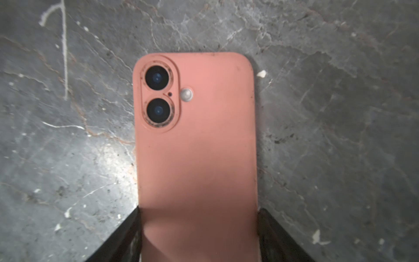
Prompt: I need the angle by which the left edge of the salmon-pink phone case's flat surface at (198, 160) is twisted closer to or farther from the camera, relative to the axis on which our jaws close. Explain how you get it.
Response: Normal (right, down, forward): [0.09, 0.00, -1.00]
Line between the fingertips: [1.00, 0.00, 0.07]
Result: closer by 1 degree

